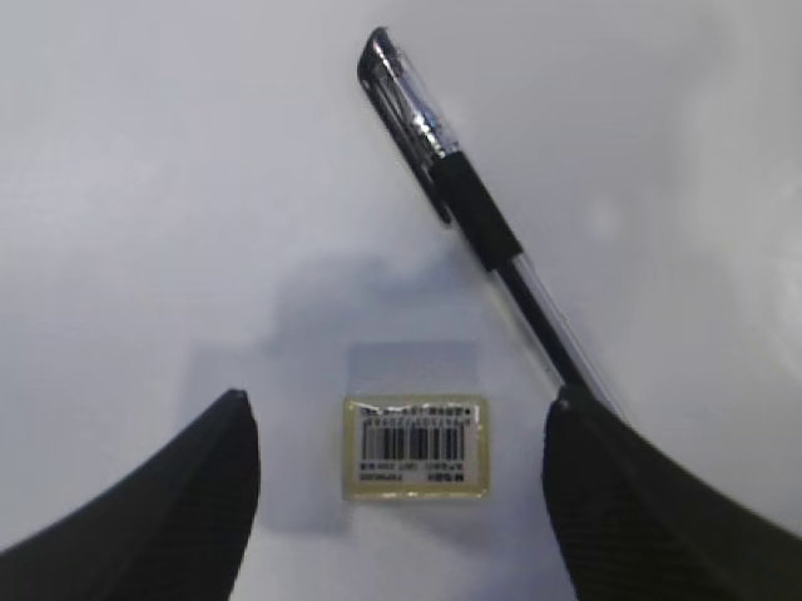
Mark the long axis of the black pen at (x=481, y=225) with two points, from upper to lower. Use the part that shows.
(x=360, y=41) and (x=602, y=409)
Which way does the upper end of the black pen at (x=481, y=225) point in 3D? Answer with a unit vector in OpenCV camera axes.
x=-0.52, y=-0.84, z=0.11
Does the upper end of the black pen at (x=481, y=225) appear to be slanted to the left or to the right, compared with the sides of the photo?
To the left.
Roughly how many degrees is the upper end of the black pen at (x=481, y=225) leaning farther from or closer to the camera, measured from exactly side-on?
Farther from the camera by 9 degrees.
